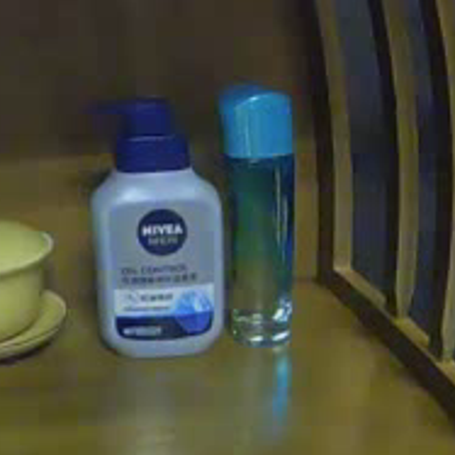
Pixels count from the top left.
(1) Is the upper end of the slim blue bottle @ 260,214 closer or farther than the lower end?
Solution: Closer.
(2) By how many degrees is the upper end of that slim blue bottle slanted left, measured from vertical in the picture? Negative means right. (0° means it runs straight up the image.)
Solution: 1
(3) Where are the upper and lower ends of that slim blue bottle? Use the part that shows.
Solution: 251,86 and 257,343
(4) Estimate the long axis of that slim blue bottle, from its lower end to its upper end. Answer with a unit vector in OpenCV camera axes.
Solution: (0.01, -0.95, -0.32)
